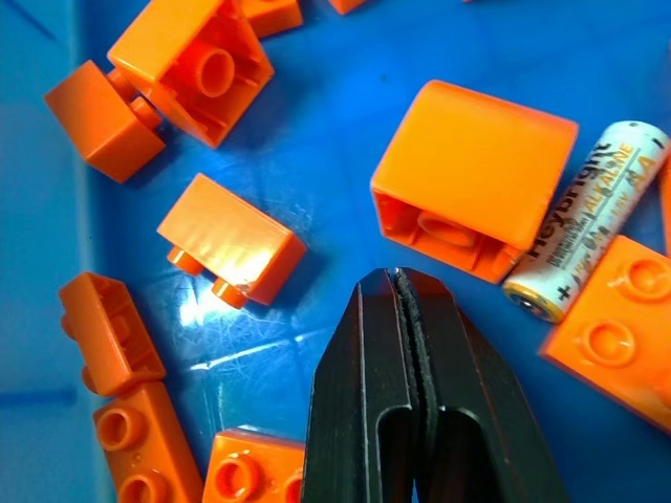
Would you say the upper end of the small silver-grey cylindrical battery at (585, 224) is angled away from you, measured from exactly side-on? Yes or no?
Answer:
Yes
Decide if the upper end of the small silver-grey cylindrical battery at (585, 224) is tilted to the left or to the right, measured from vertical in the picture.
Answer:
Right
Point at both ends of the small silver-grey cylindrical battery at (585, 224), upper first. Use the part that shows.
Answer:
(648, 123) and (530, 311)
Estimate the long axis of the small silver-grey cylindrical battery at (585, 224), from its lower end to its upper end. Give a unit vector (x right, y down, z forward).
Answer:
(0.60, -0.78, 0.18)
